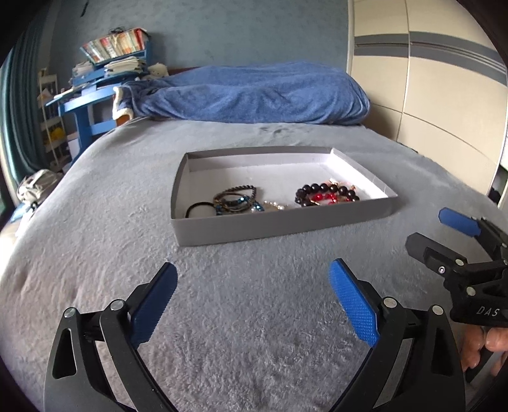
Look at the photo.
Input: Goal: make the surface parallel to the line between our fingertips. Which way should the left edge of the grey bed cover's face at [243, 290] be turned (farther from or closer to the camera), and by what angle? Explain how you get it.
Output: Normal (right, down, forward): (0.04, -0.82, -0.56)
Line between the fingertips: (1.00, 0.01, 0.01)
Result: turn it farther from the camera by 2°
